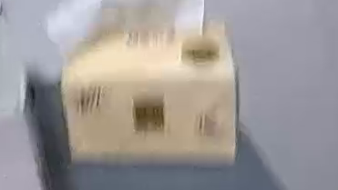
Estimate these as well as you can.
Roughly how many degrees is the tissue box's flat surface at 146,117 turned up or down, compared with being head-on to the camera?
30° down
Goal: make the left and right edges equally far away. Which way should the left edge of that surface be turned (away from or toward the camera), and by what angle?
turn it 6° toward the camera
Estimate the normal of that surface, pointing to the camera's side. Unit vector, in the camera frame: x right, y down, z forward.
x=-0.05, y=0.46, z=-0.89
